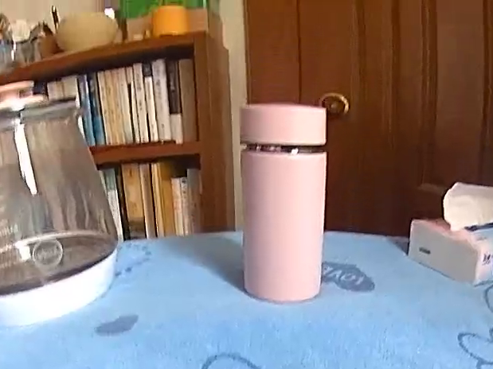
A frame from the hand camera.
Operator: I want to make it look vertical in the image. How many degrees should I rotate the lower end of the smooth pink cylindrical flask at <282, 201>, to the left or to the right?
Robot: Turn it 2° left
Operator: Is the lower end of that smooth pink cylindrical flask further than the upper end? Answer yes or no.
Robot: Yes
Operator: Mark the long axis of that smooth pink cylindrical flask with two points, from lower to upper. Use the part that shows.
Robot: <284, 301> and <278, 104>
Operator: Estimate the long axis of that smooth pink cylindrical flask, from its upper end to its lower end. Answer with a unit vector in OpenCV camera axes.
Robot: (0.05, 0.98, 0.17)
